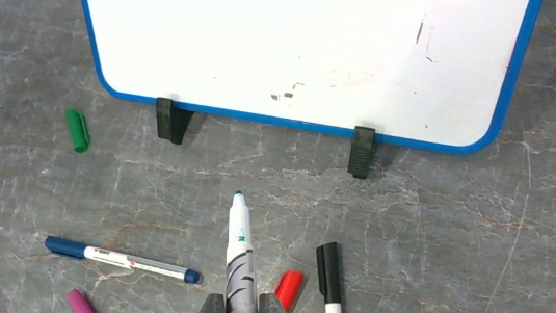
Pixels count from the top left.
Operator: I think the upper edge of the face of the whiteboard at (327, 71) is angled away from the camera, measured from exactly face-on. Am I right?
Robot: No
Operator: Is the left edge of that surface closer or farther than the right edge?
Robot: Farther
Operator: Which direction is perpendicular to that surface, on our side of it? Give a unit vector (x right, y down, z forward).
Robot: x=-0.40, y=0.38, z=-0.83
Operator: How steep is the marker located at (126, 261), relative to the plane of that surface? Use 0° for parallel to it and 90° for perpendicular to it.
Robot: 5 deg
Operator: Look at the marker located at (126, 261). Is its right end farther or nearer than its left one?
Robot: Nearer
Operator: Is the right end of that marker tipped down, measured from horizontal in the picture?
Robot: Yes
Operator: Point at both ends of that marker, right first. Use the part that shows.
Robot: (201, 277) and (44, 243)
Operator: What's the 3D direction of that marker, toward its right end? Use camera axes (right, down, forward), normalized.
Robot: x=0.95, y=0.11, z=-0.30
